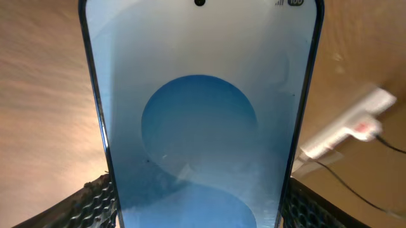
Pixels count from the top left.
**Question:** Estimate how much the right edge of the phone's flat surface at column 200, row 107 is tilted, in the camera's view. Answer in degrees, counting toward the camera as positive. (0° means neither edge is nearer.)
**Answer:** 1

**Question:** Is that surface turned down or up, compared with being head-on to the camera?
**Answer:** Down.

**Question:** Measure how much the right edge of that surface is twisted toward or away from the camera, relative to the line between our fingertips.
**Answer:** 0 deg.

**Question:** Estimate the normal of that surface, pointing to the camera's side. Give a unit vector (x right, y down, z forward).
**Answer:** x=-0.01, y=0.36, z=-0.93

